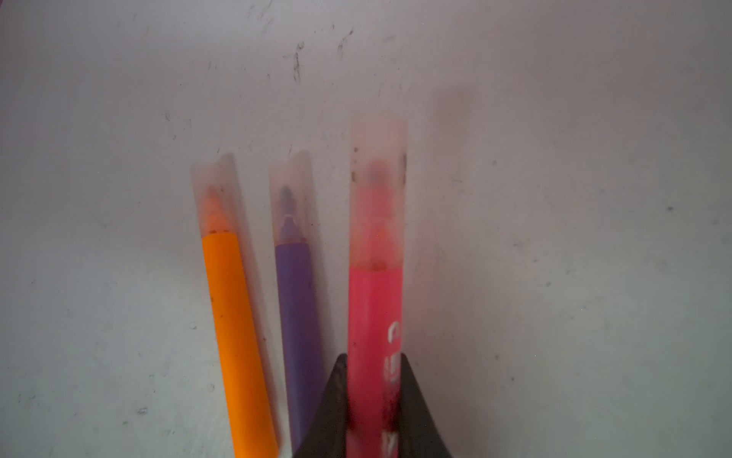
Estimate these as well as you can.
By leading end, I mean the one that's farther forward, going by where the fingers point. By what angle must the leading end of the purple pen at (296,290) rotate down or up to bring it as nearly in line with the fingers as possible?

turn it 51 degrees down

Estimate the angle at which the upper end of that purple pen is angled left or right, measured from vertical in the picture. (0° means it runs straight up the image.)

6 degrees left

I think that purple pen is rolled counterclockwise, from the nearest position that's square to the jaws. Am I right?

yes

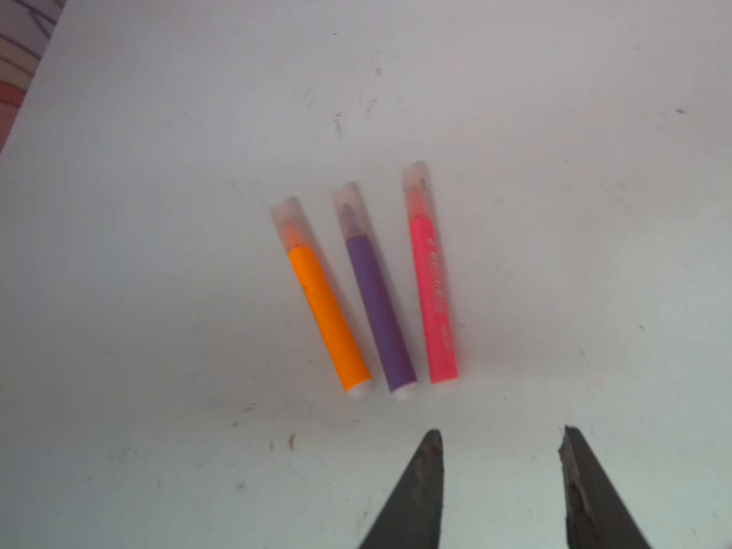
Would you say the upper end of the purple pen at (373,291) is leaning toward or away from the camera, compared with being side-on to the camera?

away

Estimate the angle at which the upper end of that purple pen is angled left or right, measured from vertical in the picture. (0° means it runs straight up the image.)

17 degrees left

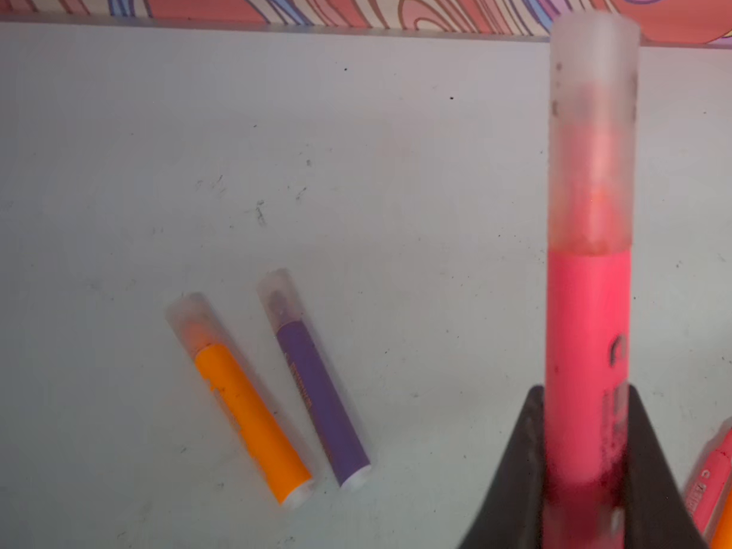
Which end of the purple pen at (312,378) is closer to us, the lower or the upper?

lower

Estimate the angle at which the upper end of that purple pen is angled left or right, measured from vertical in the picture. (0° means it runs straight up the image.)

23 degrees left

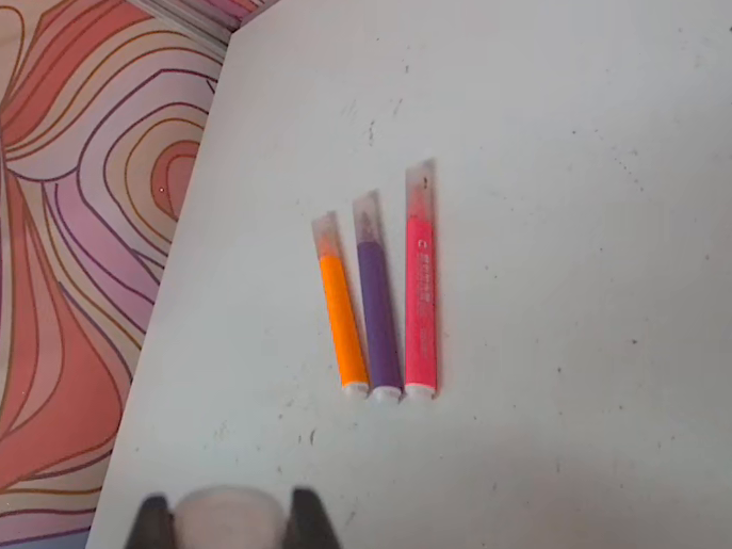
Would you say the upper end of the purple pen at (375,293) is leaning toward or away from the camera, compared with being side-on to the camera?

away

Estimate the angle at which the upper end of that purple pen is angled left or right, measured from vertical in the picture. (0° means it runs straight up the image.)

7 degrees left

